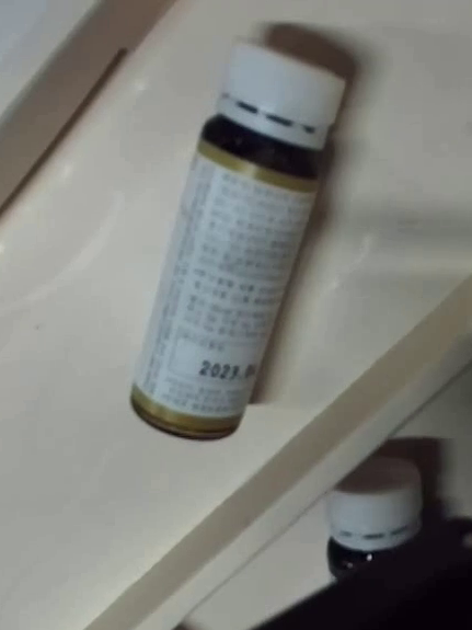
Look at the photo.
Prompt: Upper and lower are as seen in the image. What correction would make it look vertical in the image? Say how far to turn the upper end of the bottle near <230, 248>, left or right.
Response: Turn it left by 15 degrees

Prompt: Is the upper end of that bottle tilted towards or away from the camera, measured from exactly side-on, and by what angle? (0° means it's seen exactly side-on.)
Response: Towards the camera by 13 degrees

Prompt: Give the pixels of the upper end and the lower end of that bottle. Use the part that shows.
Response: <282, 53> and <180, 434>

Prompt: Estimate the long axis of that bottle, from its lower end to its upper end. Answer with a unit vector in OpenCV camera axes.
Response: x=0.26, y=-0.92, z=-0.29

